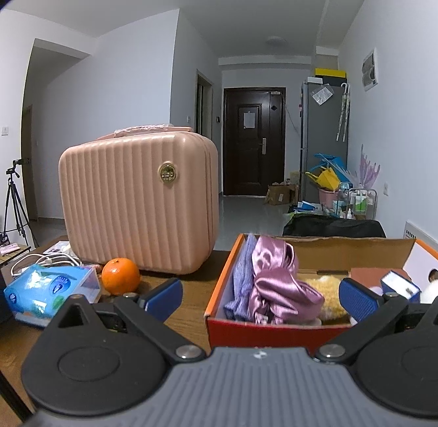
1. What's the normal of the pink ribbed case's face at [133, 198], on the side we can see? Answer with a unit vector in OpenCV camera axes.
[-0.21, 0.26, -0.94]
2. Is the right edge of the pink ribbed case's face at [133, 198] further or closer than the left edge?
Closer.
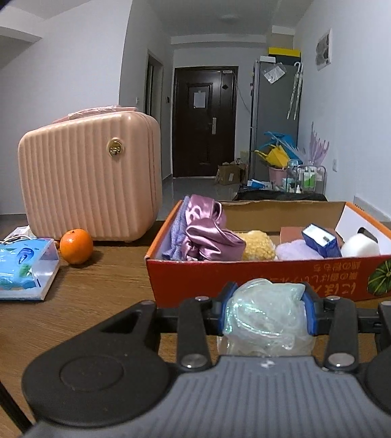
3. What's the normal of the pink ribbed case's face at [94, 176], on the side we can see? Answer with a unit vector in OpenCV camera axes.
[-0.10, 0.35, -0.93]
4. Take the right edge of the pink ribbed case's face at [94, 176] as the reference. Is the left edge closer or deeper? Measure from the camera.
Deeper.
